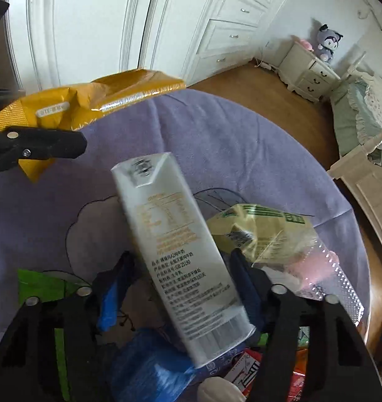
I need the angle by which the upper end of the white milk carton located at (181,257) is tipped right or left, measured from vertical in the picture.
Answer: 25 degrees left
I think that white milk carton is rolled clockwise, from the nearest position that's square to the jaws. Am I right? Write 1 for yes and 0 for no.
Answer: 0
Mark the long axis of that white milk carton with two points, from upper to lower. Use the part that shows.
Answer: (137,154) and (229,356)
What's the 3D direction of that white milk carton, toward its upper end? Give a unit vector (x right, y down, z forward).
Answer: [-0.42, -0.88, 0.23]
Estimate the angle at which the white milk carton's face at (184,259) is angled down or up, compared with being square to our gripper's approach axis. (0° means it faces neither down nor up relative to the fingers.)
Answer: 34 degrees up
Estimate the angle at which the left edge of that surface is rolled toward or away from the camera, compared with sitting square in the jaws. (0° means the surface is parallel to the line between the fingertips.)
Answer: 10 degrees toward the camera
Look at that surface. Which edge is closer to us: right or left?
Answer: the left edge
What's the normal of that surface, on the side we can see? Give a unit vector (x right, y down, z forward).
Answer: [0.22, -0.35, -0.91]
